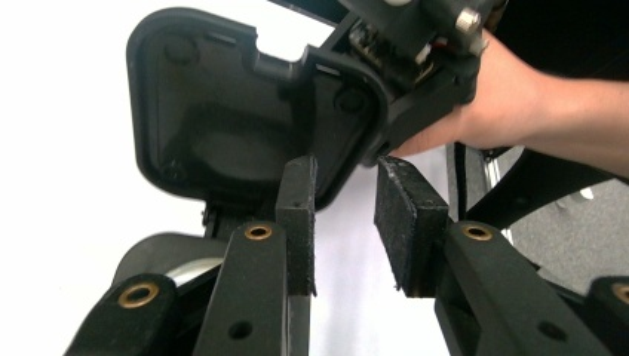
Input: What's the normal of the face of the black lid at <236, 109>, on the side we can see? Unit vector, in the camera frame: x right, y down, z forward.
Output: (-0.01, 0.74, -0.68)
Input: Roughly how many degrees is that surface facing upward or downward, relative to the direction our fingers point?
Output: 30° down.
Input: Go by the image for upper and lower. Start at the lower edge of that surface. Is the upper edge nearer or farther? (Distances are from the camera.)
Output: Nearer.
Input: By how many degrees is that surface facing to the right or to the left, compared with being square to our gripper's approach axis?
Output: 1° left.
